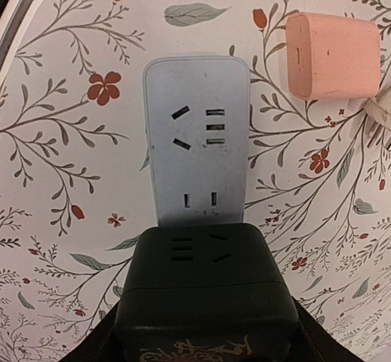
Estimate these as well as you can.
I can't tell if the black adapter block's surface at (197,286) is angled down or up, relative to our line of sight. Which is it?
up
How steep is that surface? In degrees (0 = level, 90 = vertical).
85 degrees
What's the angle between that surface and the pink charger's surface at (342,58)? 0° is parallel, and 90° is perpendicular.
85 degrees
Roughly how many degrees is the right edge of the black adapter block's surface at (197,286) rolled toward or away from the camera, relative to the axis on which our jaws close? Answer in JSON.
{"direction": "toward", "degrees": 1}
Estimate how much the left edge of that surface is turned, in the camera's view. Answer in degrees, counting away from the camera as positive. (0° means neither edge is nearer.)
4
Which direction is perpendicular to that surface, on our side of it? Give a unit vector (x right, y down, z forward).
(-0.05, -0.92, -0.38)
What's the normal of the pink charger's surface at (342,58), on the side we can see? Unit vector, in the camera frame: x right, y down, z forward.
(0.07, 0.46, -0.89)
